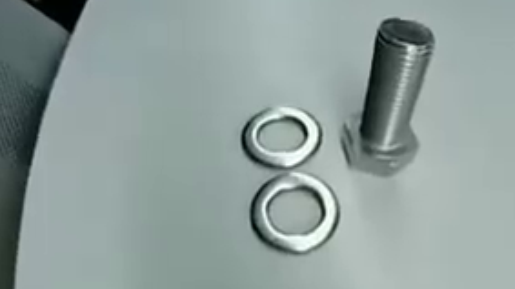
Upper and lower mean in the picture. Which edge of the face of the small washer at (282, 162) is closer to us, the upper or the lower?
the lower edge

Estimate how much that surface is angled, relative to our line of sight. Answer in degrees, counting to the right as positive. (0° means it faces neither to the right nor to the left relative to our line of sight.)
-4

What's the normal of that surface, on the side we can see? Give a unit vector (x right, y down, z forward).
(-0.11, -0.63, -0.77)

